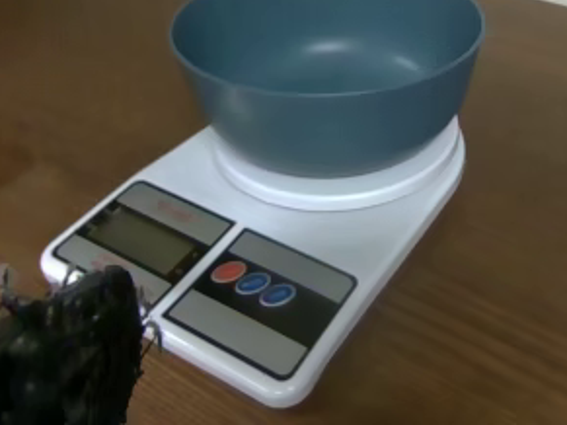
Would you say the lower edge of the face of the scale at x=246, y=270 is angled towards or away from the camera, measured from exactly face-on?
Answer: towards
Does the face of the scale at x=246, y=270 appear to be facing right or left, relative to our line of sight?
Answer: left
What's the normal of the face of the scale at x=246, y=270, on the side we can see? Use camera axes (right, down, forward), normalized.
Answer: (-0.14, -0.68, -0.72)
